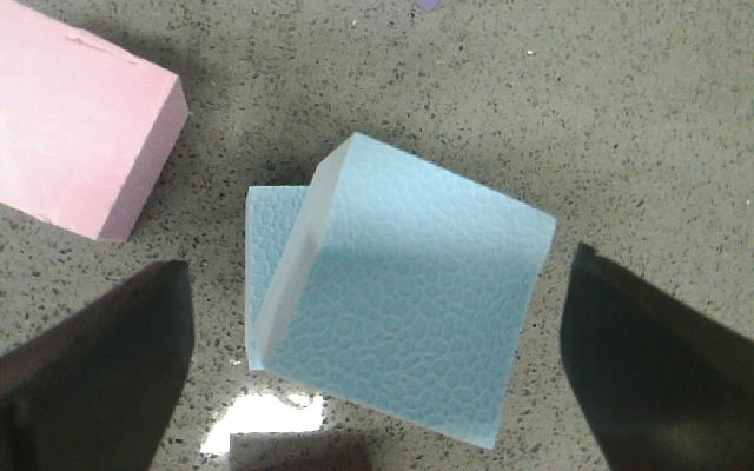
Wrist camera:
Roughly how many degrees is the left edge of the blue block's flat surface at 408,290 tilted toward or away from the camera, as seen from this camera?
17 degrees toward
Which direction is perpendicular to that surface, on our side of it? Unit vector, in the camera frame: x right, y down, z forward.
(0.24, -0.03, -0.97)
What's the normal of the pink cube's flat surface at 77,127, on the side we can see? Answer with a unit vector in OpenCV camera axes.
(0.24, -0.02, -0.97)
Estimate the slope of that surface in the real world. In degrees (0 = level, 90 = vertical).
0 degrees
